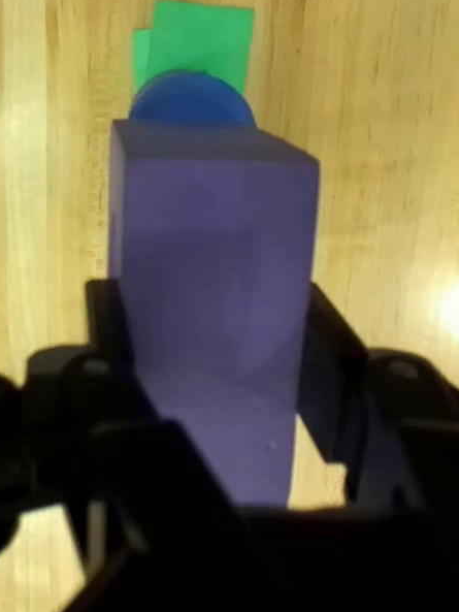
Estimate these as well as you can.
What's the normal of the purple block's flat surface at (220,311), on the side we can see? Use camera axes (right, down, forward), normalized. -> x=0.16, y=0.25, z=-0.95
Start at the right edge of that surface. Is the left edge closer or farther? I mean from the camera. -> Closer.
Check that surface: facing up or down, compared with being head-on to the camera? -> Down.
